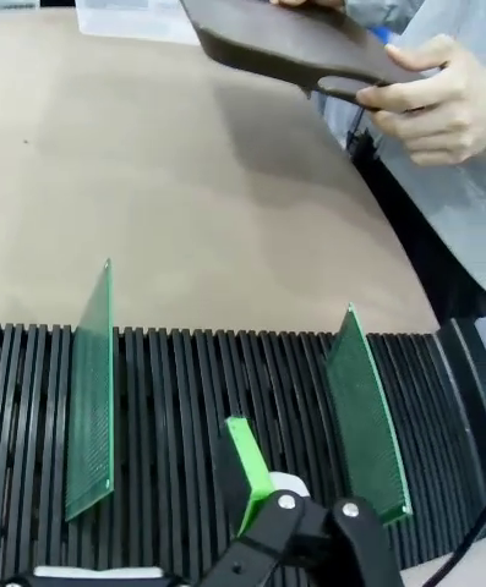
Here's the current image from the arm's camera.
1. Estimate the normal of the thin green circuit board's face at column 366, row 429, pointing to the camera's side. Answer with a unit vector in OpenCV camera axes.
x=-0.98, y=0.12, z=-0.13
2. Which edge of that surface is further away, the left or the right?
Left
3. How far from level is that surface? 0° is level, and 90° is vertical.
75°
